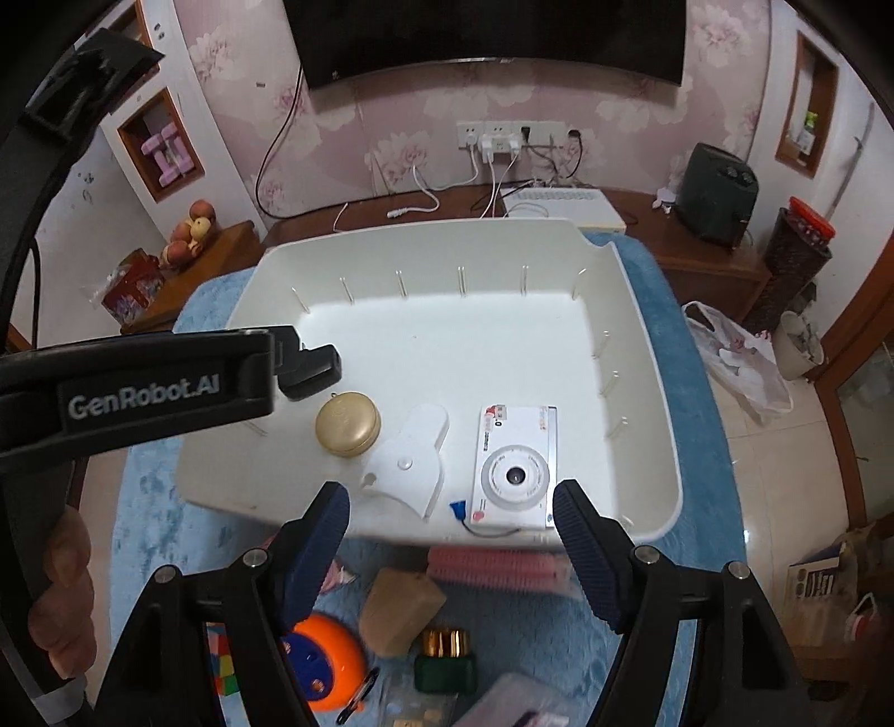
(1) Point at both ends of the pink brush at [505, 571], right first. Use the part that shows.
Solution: [584, 576] and [426, 559]
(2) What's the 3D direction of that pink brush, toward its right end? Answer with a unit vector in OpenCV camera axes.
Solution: (0.98, 0.08, -0.19)
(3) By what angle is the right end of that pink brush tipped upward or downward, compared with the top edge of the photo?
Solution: down by 6 degrees
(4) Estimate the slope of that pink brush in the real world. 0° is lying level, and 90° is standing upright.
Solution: 0 degrees
